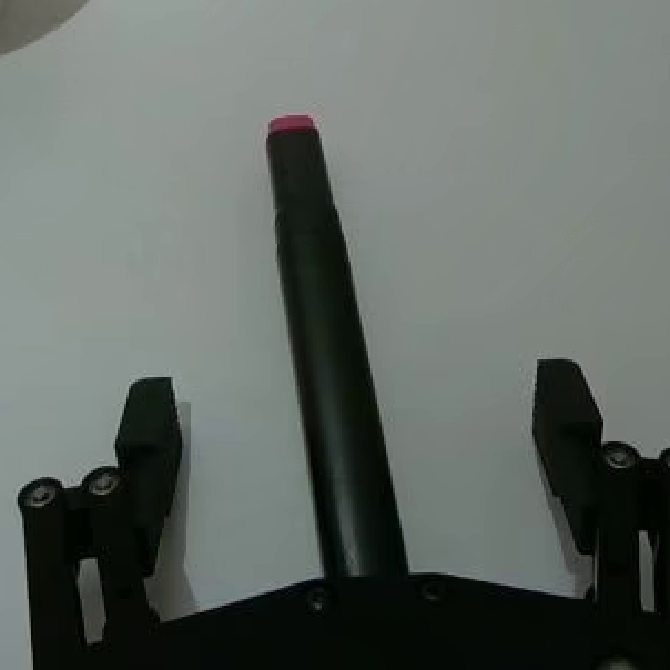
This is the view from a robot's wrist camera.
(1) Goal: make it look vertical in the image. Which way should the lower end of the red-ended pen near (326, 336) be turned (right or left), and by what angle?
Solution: turn it left by 10°
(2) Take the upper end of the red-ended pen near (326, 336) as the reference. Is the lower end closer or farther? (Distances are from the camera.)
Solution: closer
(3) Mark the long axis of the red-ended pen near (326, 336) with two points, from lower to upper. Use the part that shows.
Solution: (370, 580) and (286, 115)
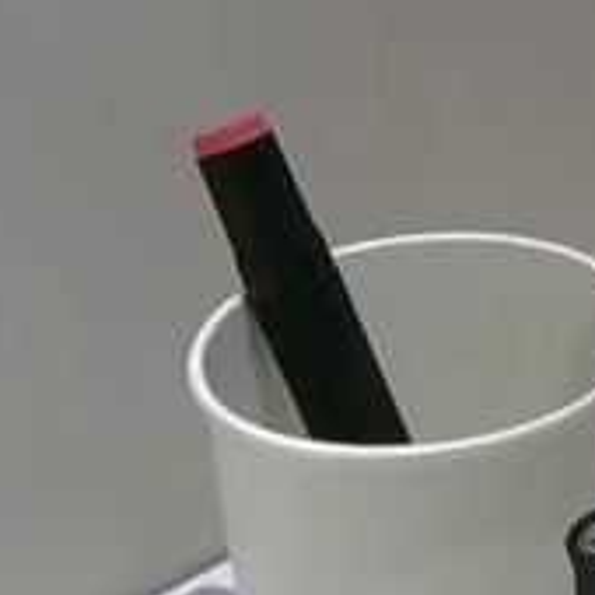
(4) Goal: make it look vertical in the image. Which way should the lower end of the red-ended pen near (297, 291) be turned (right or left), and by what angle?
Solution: turn it left by 24°
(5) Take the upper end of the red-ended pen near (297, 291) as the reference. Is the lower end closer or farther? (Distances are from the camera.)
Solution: farther
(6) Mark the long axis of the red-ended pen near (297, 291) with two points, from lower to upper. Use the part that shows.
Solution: (371, 460) and (224, 123)
